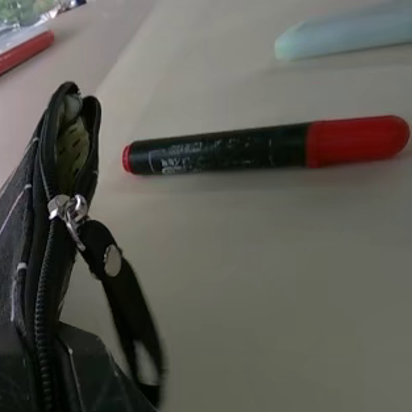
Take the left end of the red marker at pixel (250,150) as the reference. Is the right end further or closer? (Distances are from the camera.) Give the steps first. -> Ends: right (410,136); left (121,160)
Axis, left to right (right, down, forward): (0.92, 0.02, -0.38)
Result: Closer
